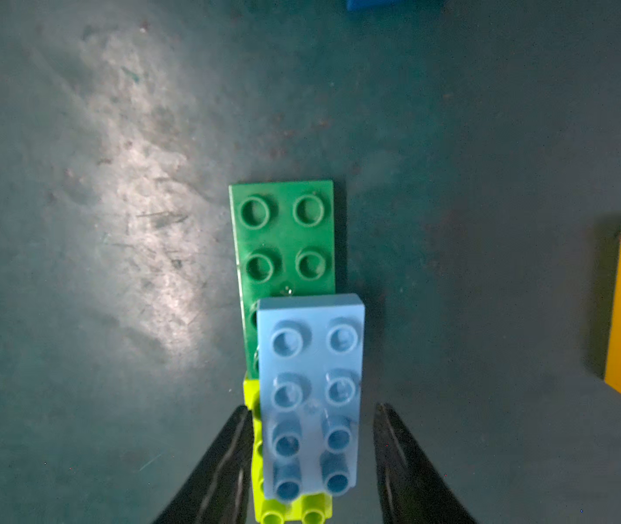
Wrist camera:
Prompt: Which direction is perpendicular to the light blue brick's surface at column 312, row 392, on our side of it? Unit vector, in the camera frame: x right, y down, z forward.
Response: (0.16, 0.19, -0.97)

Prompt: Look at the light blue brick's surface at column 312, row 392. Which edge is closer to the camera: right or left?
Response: Left

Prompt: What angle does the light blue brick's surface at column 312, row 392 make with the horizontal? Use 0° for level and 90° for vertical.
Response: 7°

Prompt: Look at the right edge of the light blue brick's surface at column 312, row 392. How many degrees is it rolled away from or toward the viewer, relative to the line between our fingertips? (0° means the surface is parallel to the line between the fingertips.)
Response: 8° away

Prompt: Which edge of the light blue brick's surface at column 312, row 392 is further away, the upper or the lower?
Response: Lower

